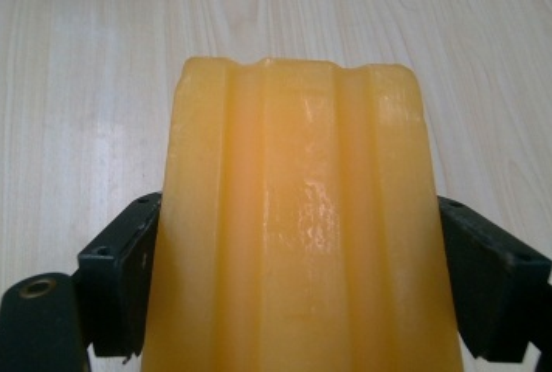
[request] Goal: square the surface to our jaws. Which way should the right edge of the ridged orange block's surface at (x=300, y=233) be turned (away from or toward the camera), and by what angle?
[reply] turn it 1° away from the camera
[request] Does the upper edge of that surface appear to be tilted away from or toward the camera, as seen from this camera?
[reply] away
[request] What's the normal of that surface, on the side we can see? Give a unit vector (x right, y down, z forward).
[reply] x=0.04, y=-0.28, z=-0.96
